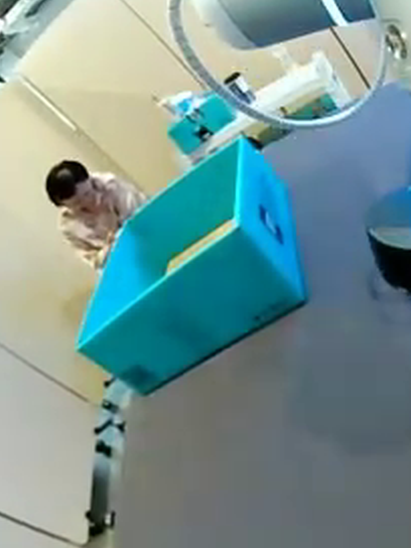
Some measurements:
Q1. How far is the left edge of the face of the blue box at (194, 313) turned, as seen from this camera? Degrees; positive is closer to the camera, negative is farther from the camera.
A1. -3

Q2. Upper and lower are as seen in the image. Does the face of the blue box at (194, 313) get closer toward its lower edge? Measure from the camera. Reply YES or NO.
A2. NO

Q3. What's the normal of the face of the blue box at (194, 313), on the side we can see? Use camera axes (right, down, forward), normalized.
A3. (-0.03, 0.58, -0.81)

